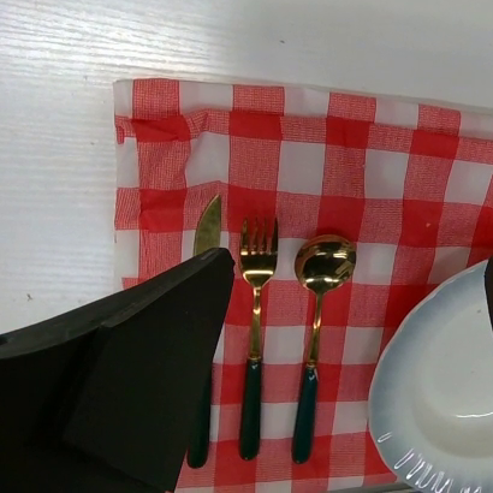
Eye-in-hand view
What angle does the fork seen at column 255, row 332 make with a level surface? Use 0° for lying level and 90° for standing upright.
1 degree

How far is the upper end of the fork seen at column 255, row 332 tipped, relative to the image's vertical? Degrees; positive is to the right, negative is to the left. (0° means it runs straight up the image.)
3

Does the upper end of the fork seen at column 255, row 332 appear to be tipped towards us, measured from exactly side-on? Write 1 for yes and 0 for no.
1

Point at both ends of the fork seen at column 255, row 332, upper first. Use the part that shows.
column 261, row 219 and column 250, row 459

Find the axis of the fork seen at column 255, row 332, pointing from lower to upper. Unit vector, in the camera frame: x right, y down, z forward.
[0.03, -0.93, -0.36]

